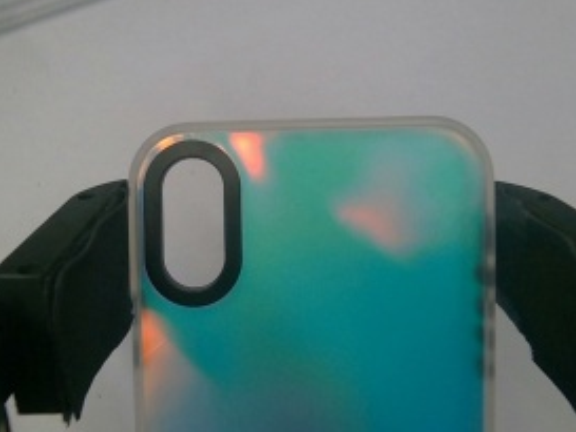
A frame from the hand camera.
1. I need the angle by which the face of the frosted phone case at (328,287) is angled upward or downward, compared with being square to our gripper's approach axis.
17° upward.
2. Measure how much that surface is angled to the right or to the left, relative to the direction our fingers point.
1° to the left.
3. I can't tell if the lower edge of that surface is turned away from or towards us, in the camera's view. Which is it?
Away from us.
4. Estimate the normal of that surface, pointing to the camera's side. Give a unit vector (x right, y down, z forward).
[0.04, 0.10, -0.99]
